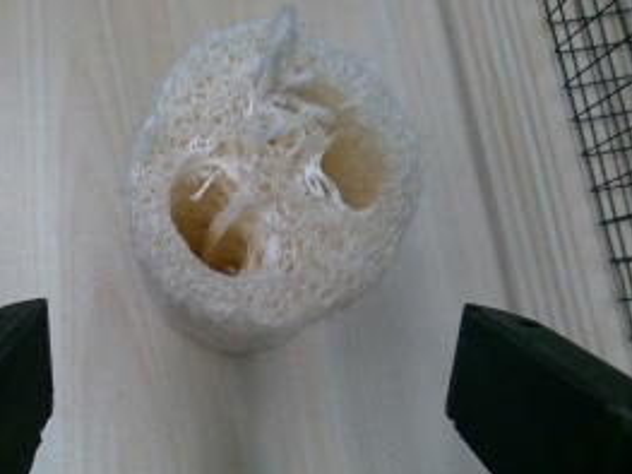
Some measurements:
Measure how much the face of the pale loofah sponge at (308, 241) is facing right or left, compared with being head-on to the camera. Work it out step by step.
Normal (right, down, forward): x=0.27, y=-0.04, z=-0.96
Result: 15 degrees right.
